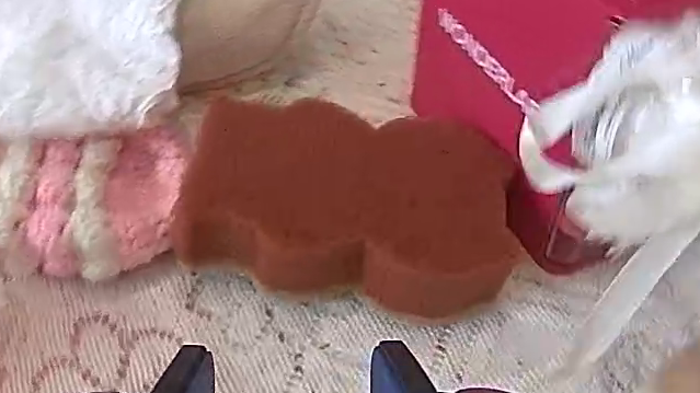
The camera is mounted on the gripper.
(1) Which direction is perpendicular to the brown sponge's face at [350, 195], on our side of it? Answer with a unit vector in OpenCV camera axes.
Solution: (0.14, -0.61, -0.78)
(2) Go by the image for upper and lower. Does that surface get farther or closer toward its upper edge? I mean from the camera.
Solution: Farther.
